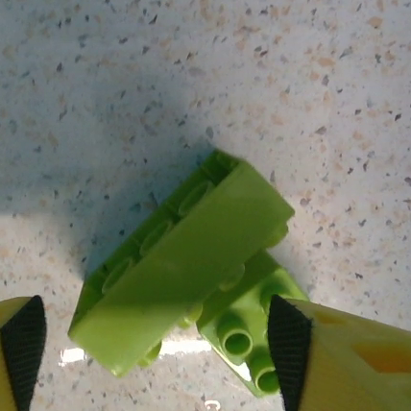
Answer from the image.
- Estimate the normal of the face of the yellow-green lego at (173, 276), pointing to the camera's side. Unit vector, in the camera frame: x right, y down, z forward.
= [0.15, 0.23, -0.96]
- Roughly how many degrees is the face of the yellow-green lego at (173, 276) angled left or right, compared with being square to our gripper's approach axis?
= 2 degrees right
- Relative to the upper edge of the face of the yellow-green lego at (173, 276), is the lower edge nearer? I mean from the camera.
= nope
